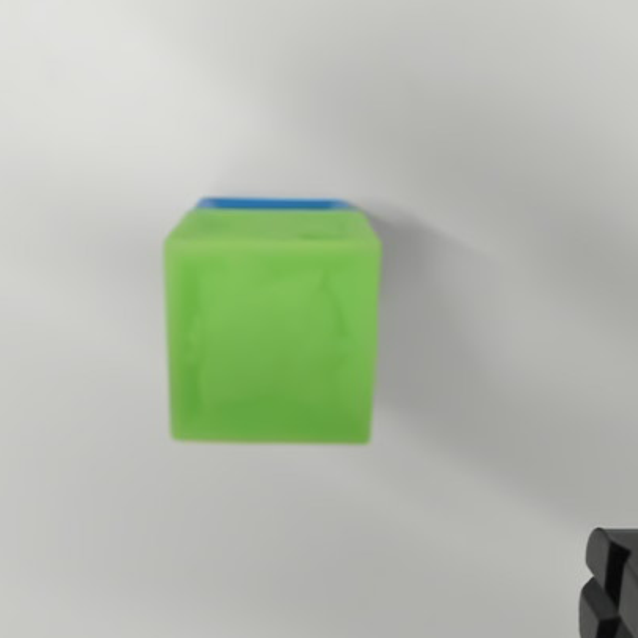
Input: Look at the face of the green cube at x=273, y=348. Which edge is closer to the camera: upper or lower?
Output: The upper edge
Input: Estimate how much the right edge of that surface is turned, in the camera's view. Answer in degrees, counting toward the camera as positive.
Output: -1
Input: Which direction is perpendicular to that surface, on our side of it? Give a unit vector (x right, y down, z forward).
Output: x=0.08, y=0.25, z=-0.96
